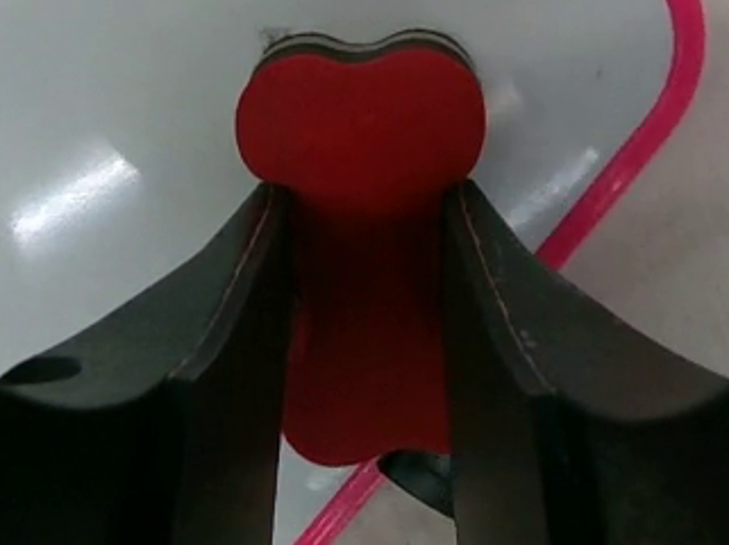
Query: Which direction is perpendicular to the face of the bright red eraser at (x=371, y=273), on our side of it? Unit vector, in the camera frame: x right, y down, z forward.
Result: x=0.03, y=0.43, z=-0.90
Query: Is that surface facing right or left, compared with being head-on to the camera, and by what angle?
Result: Right by 2 deg
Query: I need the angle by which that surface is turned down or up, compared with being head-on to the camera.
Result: Down by 26 deg
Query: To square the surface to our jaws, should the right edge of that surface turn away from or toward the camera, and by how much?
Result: Turn it toward the camera by 2 deg
